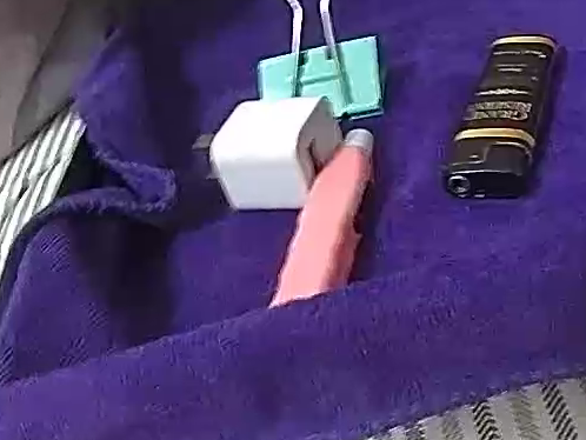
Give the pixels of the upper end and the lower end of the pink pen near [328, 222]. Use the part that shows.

[362, 132] and [298, 313]

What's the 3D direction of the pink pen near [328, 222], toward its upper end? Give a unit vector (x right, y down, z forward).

(0.26, -0.67, 0.70)

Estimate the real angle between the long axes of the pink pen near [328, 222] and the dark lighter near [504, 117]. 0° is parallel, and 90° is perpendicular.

6 deg

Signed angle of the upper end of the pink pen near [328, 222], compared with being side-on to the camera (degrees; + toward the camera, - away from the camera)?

-46

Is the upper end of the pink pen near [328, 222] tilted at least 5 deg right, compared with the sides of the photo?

yes

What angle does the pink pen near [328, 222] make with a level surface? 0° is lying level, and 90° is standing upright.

1 deg

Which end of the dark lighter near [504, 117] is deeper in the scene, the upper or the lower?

upper

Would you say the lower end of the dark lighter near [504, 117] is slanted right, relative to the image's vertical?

no

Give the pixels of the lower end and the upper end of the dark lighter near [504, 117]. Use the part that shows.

[480, 205] and [531, 31]

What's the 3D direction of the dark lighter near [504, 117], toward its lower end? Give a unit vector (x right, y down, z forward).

(-0.32, 0.71, -0.63)

